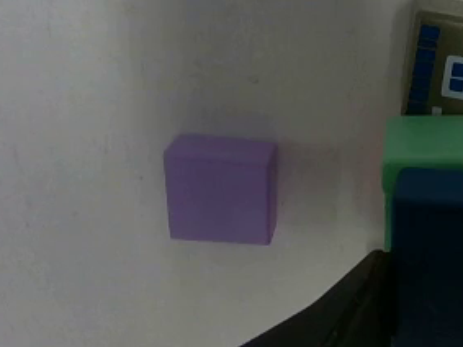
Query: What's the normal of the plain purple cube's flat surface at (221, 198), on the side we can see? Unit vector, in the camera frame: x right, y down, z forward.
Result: [-0.22, 0.41, -0.89]
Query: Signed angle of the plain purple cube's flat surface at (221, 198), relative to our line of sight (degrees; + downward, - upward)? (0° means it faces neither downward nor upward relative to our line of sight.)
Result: 27
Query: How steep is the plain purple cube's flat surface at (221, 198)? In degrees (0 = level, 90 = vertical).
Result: 1 degree
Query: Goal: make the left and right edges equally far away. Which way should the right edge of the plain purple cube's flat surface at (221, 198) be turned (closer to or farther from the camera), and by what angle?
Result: turn it 15 degrees farther from the camera
